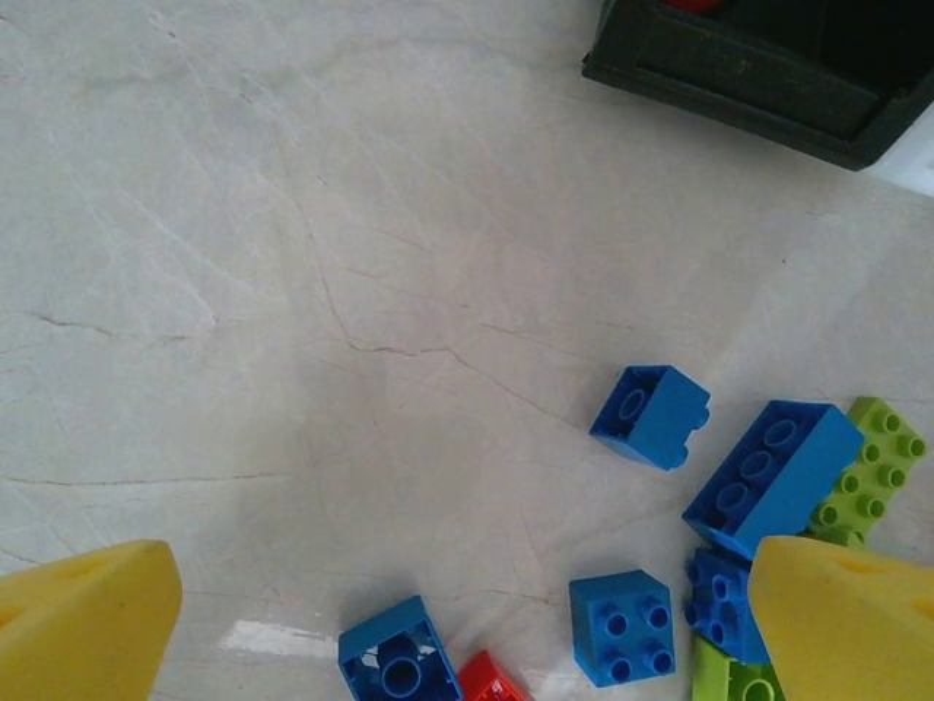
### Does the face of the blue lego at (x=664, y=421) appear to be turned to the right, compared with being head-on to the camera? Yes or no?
yes

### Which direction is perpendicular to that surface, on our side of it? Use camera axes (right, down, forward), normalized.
x=0.17, y=-0.04, z=-0.98

